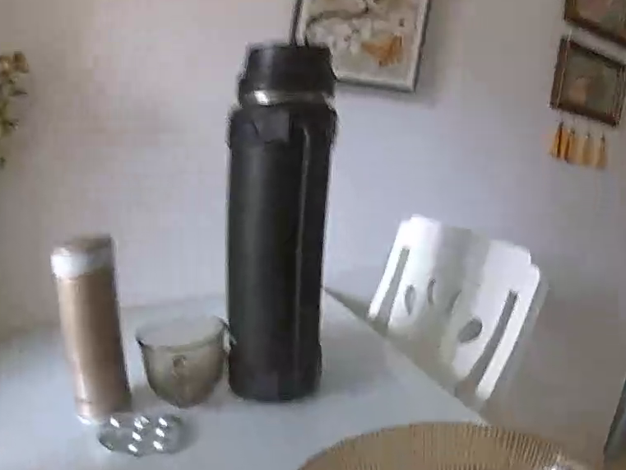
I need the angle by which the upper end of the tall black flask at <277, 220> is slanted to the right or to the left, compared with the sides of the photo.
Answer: Right by 1°.
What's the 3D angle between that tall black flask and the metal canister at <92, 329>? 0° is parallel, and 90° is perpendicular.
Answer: 2°.
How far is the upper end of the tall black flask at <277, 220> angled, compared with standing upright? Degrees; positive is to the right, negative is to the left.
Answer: -1
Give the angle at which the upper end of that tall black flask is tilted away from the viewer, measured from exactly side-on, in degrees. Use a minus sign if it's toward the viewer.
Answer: -6
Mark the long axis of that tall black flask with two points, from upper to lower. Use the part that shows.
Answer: <288, 43> and <279, 400>
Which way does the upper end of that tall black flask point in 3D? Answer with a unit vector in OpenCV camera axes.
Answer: [0.01, -0.99, -0.13]
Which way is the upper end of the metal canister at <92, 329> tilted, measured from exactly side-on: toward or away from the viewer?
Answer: Toward.
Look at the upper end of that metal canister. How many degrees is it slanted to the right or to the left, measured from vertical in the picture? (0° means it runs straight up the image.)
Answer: Left by 8°.
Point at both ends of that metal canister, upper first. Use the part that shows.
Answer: <82, 237> and <108, 420>
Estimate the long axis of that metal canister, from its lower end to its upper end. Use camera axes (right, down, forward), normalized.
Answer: [0.03, -0.99, -0.16]
